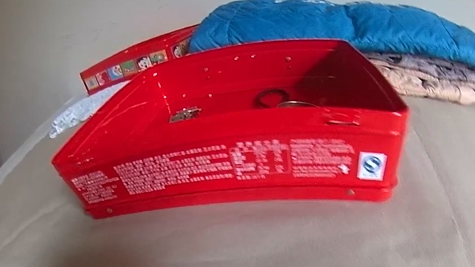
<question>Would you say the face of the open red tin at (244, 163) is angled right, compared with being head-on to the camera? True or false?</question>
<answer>False.</answer>
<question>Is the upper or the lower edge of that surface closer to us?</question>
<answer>Upper.</answer>
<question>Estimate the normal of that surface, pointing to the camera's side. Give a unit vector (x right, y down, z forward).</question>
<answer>x=-0.14, y=0.47, z=-0.87</answer>
